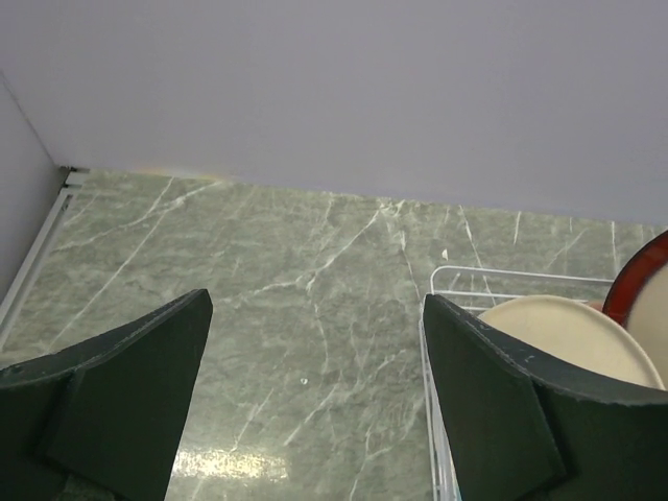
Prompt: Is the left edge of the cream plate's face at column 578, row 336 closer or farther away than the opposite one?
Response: Farther away.

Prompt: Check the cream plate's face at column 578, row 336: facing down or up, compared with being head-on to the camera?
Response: Up.

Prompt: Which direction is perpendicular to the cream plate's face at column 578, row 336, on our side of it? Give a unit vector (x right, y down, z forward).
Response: (-0.81, -0.34, -0.48)

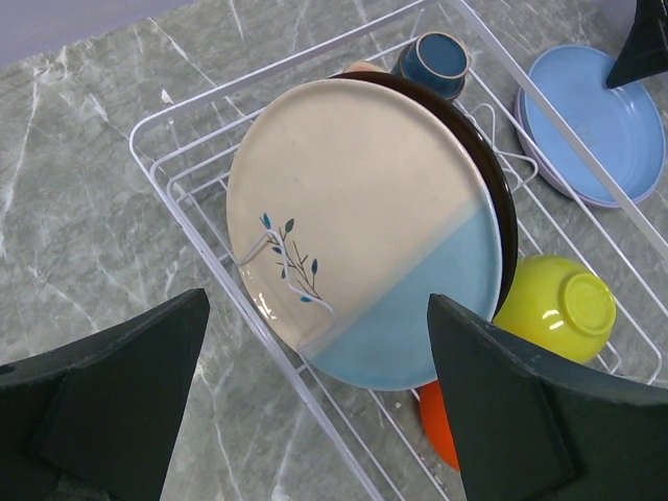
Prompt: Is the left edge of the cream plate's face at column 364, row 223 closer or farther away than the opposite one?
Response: Farther away.

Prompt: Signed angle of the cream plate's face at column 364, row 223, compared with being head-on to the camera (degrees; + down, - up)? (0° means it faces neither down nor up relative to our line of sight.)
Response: 16

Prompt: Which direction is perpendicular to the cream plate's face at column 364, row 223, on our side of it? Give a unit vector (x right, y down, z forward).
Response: (-0.56, 0.29, -0.77)

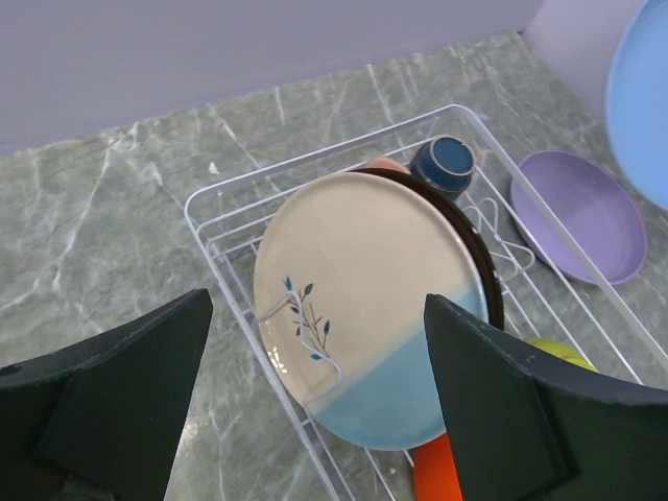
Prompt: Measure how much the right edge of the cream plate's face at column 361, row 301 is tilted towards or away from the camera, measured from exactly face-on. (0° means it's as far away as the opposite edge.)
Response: Towards by 35°.

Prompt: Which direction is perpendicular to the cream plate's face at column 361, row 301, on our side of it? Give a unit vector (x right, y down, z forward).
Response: (-0.61, 0.10, -0.78)

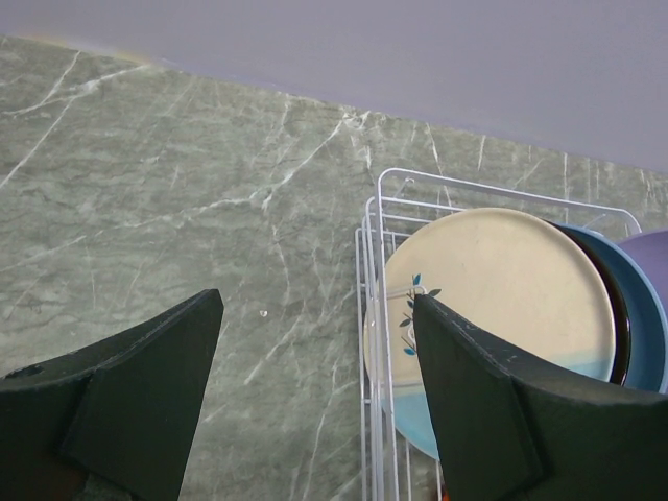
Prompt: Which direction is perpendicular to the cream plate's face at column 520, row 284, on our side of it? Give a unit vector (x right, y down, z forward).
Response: (-0.68, -0.27, -0.69)

